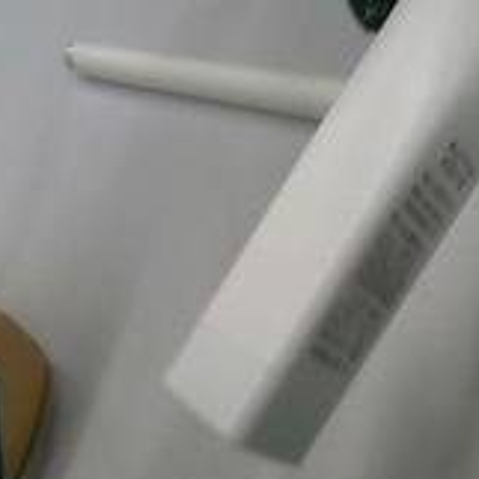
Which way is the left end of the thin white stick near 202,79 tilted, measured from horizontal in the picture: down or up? Up.
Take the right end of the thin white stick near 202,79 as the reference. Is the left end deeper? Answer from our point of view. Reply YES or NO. YES
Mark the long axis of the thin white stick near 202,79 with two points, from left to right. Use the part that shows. 64,55 and 339,104
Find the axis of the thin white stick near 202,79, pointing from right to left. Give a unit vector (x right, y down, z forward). [-0.77, -0.28, 0.57]
